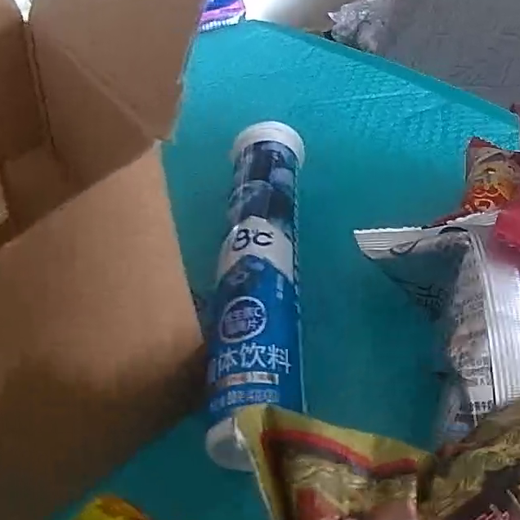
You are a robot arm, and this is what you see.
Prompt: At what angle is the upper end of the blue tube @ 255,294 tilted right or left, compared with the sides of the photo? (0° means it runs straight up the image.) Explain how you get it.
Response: Ends: upper 276,121; lower 250,470
Result: Right by 4 degrees.

